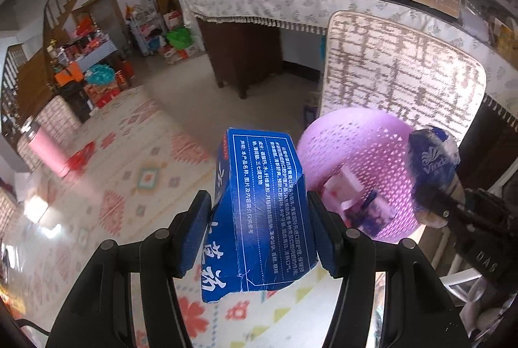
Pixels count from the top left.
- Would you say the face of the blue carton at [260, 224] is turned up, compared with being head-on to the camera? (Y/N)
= Y
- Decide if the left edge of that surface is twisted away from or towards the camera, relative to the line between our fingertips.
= Towards the camera
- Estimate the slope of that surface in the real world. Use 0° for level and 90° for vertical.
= 21°
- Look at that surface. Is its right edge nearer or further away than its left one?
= Further away
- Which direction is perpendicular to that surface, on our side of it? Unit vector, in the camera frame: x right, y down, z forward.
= [0.17, -0.38, -0.91]
